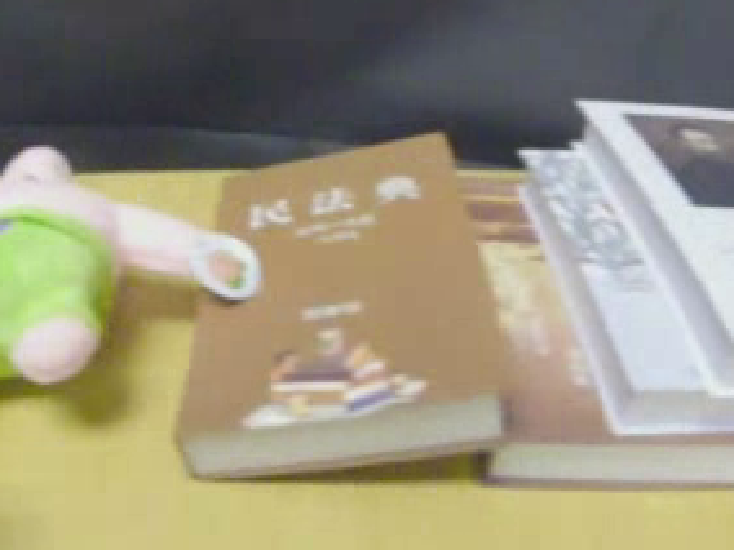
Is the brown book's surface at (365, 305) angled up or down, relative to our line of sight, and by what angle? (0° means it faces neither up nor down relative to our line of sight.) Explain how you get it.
Normal (right, down, forward): [-0.20, -0.78, -0.59]
Result: up by 50 degrees
